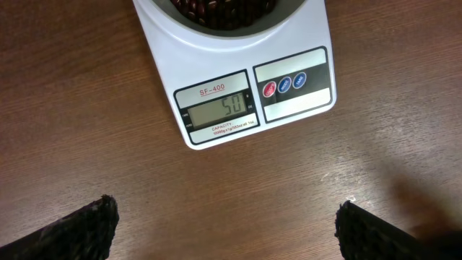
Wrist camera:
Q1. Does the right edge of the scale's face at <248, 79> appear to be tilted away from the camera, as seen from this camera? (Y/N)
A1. Y

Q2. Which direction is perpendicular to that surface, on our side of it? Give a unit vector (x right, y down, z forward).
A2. [0.11, 0.33, -0.94]

